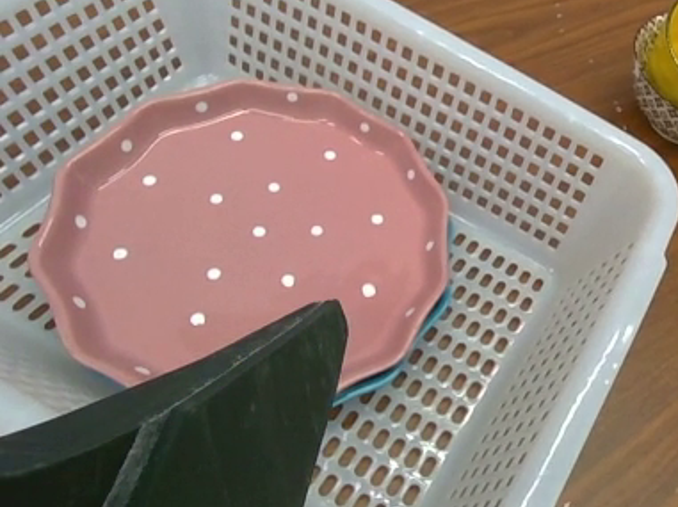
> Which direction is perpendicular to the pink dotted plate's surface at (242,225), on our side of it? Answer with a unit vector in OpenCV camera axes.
(0.03, -0.46, -0.89)
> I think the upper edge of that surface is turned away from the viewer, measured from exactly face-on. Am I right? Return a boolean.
True
